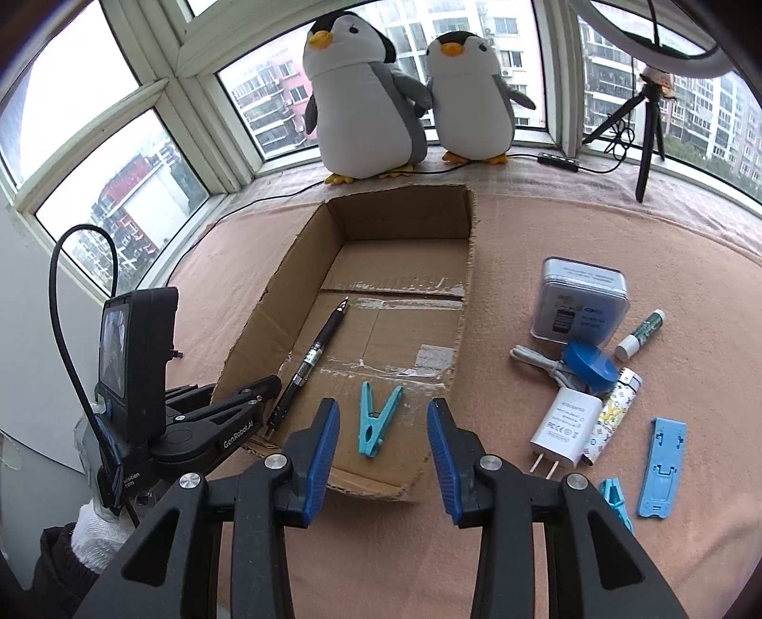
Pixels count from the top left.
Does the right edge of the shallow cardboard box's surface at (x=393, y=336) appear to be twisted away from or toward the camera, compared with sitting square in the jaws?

toward

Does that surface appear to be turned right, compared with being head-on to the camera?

no

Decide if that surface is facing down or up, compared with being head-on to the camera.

up

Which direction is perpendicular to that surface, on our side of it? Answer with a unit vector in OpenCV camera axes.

x=-0.29, y=-0.58, z=-0.76

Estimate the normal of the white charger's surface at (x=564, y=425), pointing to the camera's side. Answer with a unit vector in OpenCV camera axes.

x=-0.52, y=-0.69, z=-0.50

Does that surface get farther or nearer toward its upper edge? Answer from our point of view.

farther

